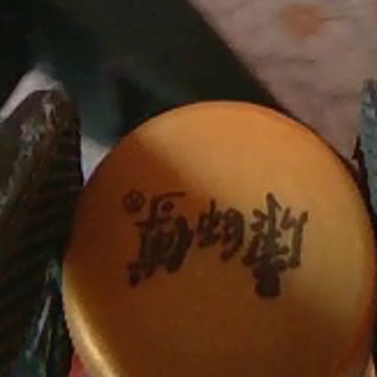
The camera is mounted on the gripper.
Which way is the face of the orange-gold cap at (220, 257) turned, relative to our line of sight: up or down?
up

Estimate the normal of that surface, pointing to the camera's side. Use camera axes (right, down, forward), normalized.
(-0.01, -0.29, -0.96)

